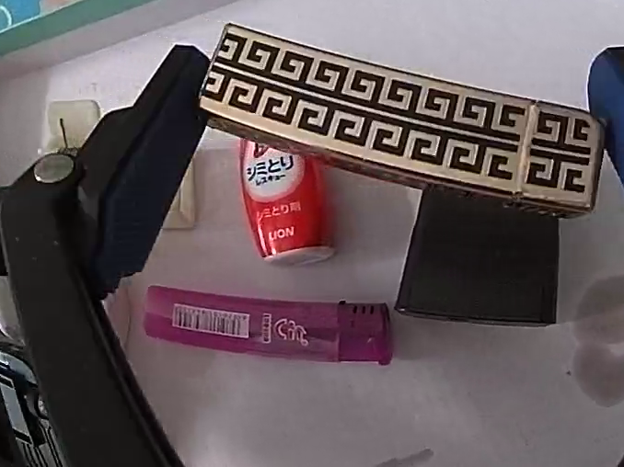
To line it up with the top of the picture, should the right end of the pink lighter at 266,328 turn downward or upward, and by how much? Turn it 6° up.
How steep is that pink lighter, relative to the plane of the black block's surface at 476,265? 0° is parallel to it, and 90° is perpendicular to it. 1°.
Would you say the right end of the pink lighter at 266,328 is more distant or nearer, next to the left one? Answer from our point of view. Nearer.
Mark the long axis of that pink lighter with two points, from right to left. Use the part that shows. 392,335 and 142,308
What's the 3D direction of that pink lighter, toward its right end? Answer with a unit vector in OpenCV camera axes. (0.96, 0.01, -0.28)
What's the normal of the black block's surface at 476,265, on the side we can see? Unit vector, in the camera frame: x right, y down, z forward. (-0.25, -0.20, -0.95)
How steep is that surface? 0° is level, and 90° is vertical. 4°.
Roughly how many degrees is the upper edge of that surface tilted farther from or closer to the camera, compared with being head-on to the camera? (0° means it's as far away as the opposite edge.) 7° farther.
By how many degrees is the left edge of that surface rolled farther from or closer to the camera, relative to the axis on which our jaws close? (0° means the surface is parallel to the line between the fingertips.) 7° farther.
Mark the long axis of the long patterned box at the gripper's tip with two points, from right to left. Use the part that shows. 604,169 and 207,66
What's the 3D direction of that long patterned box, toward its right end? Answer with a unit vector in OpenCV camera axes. (0.94, 0.31, -0.14)
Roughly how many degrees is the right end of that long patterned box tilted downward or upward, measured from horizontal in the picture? 14° down.
